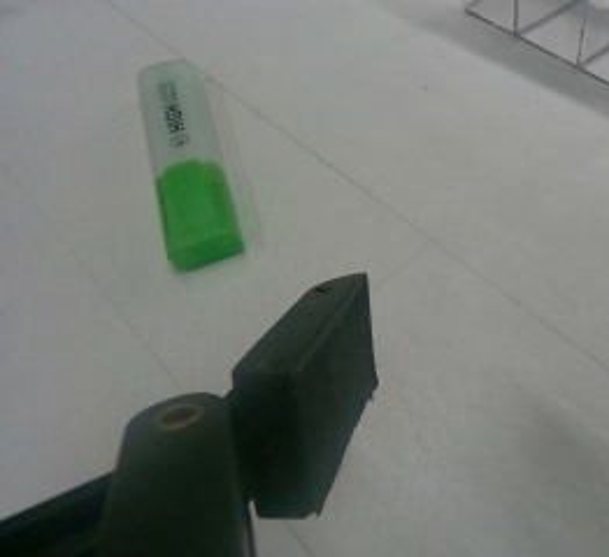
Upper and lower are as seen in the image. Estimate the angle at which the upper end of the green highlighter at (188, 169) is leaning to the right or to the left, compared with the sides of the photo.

12 deg left

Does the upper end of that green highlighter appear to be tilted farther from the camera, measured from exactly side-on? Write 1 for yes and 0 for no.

1

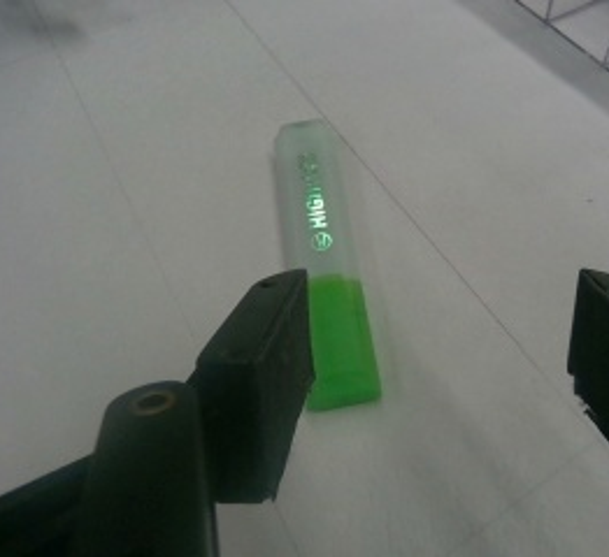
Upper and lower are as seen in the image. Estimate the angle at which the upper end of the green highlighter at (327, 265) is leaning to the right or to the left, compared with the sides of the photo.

11 deg left

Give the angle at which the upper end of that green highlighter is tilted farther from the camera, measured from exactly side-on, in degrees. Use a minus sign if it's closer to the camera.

35

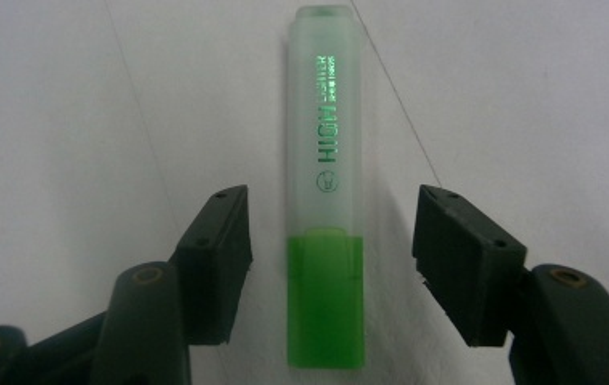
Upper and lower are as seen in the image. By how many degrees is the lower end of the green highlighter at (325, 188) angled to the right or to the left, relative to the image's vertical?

1 deg left

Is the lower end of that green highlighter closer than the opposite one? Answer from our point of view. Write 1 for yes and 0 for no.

1

